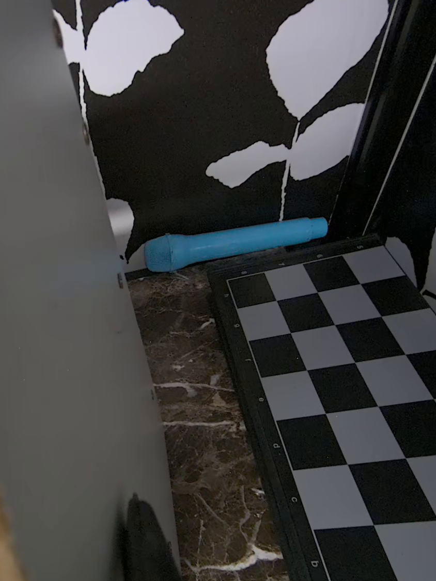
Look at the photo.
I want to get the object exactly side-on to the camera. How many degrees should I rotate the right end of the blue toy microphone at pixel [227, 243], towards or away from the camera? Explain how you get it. Ends: right [327, 225]; left [144, 258]
Axis, left to right (right, down, forward): x=0.94, y=-0.15, z=0.32
Result: Turn it towards the camera by 22 degrees
